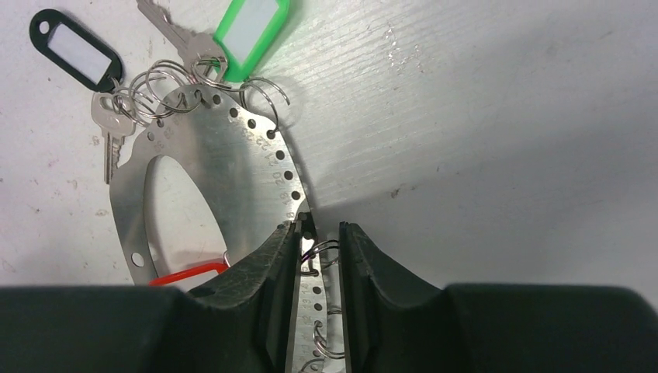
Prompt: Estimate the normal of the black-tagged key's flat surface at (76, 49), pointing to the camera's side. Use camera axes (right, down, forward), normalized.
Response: (-0.24, 0.29, -0.93)

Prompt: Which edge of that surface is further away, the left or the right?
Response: left

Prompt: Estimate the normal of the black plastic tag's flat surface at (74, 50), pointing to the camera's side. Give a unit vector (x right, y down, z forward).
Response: (-0.23, 0.29, -0.93)

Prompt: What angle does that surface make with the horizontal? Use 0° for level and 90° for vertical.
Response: 4 degrees

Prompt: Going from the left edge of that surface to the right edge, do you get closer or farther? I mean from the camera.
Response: closer

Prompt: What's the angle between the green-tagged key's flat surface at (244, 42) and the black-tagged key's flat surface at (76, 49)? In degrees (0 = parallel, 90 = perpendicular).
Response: 6 degrees

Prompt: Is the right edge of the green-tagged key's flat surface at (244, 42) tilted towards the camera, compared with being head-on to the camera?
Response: yes

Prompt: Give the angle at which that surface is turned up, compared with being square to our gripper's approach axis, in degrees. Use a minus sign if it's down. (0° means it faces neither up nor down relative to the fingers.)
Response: 29

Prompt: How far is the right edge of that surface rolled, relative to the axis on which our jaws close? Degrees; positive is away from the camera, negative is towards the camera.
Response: -19

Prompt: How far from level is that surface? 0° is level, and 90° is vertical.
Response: 2 degrees

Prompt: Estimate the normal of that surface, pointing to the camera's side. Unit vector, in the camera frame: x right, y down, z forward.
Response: (-0.31, 0.34, -0.89)

